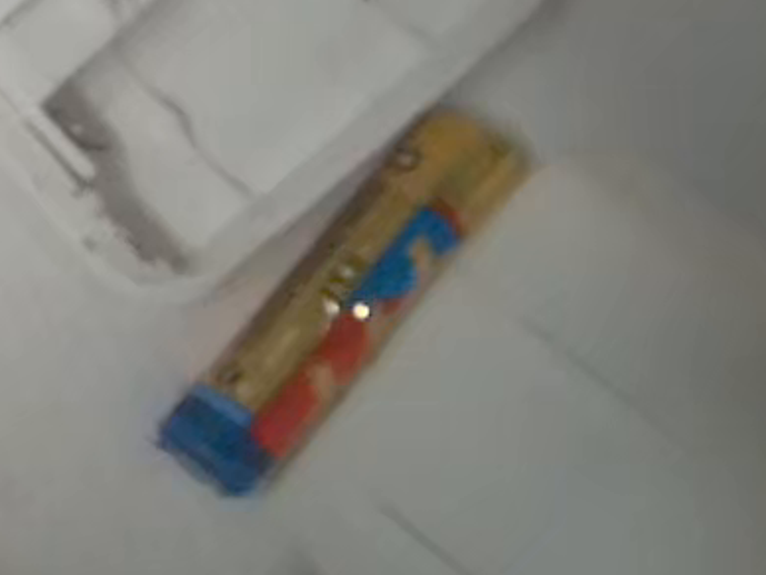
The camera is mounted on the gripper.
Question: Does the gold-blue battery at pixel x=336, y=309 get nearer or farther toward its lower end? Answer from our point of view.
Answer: Nearer

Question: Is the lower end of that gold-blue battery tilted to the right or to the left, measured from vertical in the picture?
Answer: Left

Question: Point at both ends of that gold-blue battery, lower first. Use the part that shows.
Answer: x=197, y=477 and x=487, y=125

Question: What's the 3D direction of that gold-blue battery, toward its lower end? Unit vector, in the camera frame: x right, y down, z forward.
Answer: [-0.57, 0.78, -0.26]

